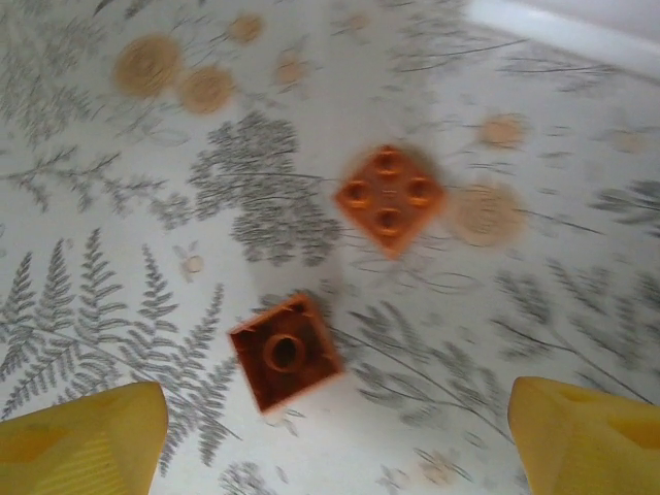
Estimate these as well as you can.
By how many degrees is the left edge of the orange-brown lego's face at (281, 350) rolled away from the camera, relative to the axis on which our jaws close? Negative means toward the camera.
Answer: 14
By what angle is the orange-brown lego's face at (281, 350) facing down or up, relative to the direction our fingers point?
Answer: up by 37°
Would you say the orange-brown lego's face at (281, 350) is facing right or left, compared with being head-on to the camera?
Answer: left
